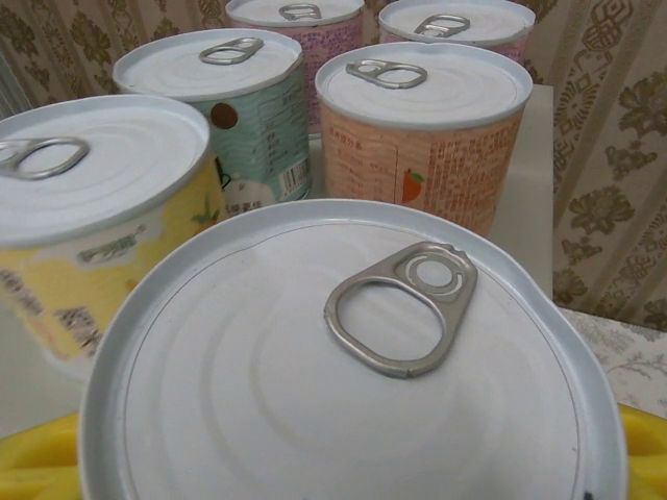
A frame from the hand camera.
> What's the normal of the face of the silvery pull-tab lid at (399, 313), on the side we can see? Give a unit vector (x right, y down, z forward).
x=-0.01, y=-0.72, z=-0.69
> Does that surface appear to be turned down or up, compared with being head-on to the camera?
Up.
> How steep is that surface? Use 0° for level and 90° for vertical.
2 degrees.
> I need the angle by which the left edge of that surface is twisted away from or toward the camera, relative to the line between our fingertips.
0 degrees.
